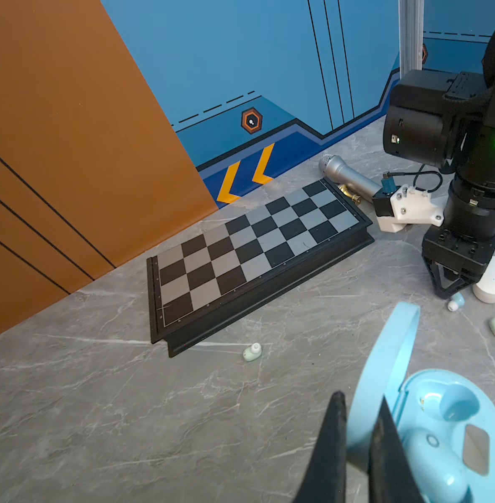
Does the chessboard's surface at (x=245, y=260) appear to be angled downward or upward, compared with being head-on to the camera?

upward

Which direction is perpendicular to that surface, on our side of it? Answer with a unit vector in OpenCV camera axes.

[-0.38, -0.68, -0.63]

